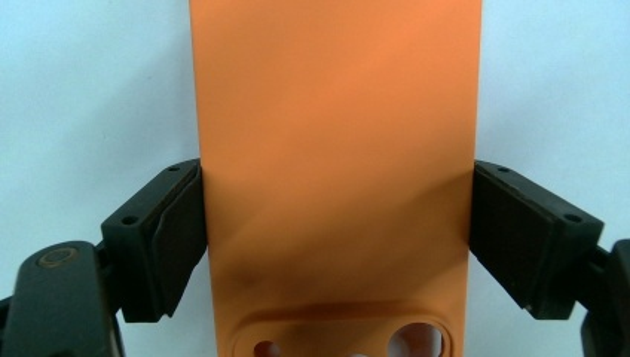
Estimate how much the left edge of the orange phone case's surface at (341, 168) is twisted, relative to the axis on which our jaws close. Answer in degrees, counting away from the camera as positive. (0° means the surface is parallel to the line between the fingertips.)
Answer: 0
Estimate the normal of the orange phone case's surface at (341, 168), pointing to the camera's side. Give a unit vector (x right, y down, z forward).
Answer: x=0.00, y=0.16, z=-0.99
